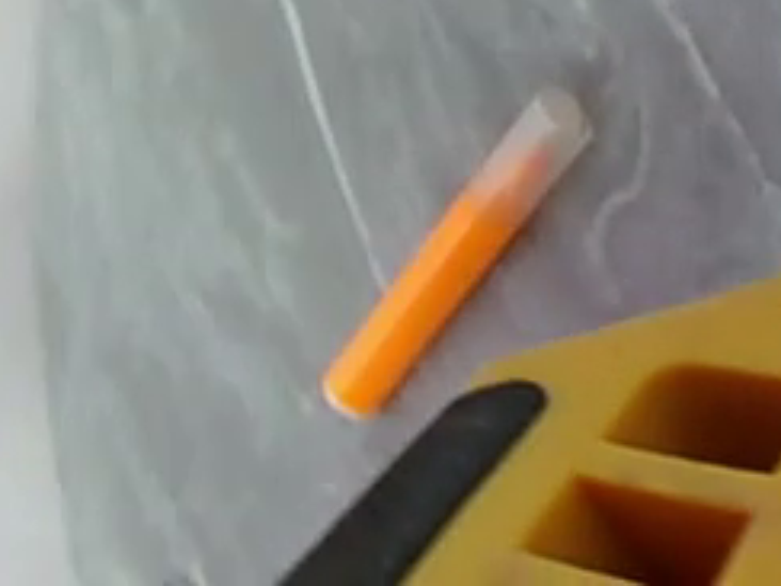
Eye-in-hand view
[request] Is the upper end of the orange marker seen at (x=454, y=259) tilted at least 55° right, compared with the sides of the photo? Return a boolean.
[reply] false
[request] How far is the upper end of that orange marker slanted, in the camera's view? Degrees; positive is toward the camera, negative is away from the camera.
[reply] 41
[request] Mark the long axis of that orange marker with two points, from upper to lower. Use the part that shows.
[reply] (x=578, y=103) and (x=338, y=411)
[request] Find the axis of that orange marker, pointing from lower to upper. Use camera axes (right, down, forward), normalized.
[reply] (0.46, -0.57, -0.68)
